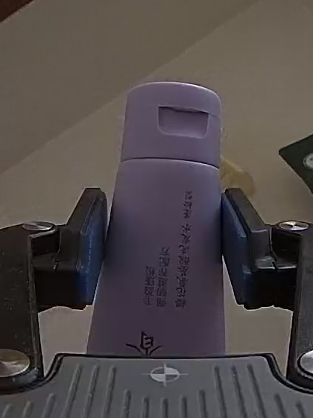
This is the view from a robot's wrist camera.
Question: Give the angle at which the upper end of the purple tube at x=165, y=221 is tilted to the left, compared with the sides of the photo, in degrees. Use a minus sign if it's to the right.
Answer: -2

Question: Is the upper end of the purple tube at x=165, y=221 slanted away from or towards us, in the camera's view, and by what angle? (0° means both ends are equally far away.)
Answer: Away from us by 18 degrees.

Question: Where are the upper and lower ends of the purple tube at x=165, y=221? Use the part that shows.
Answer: x=171, y=82 and x=159, y=359

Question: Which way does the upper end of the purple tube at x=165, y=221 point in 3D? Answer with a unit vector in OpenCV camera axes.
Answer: (0.05, -0.95, 0.31)

